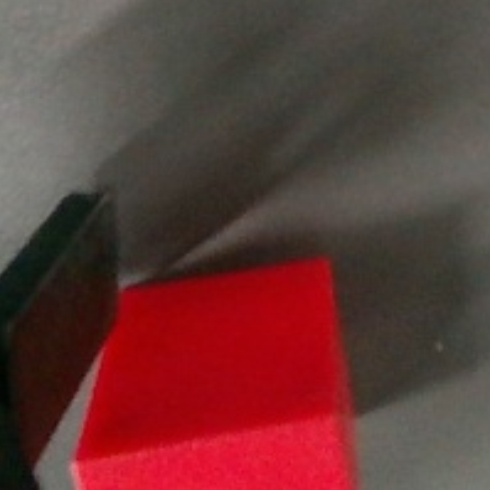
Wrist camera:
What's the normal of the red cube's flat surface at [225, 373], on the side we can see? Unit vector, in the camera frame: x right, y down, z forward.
[-0.18, -0.85, -0.49]
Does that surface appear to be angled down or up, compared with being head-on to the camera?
Up.
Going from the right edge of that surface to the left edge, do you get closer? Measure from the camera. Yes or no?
No.
